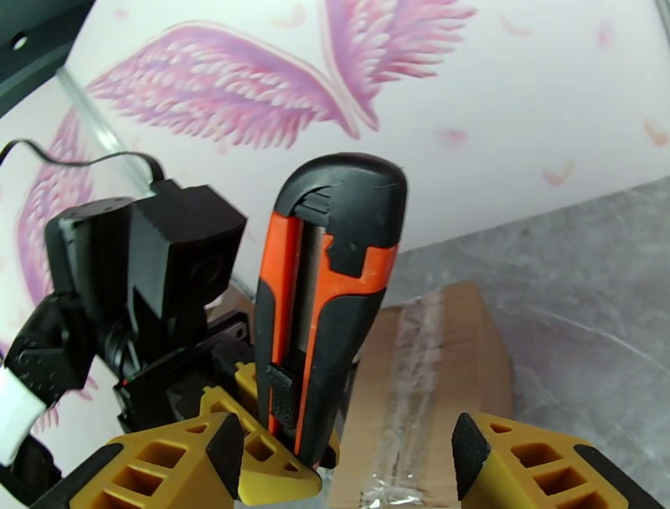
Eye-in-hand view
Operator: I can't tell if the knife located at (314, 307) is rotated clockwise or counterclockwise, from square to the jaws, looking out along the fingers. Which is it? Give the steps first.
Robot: Ends: upper (351, 150); lower (280, 461)
Axis, lower to upper (right, down, forward): (0.22, -0.90, -0.38)
Fingers: (0.02, -0.46, 0.89)
Result: clockwise
